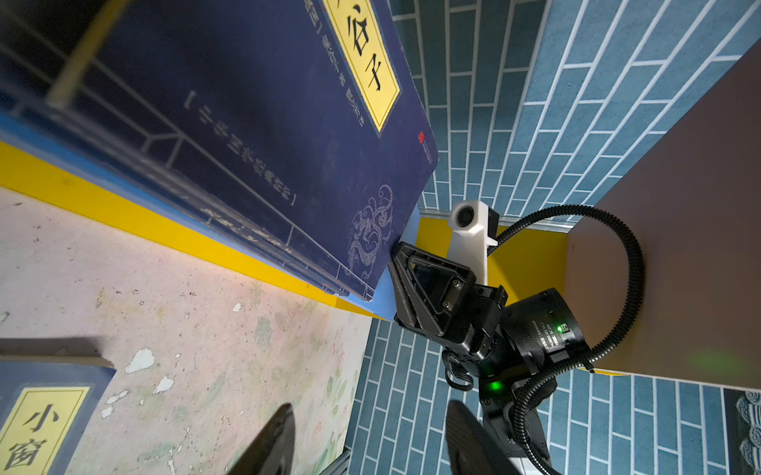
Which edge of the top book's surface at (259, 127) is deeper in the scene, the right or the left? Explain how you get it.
Normal (right, down, forward): (0.85, 0.19, -0.49)
Result: The right edge

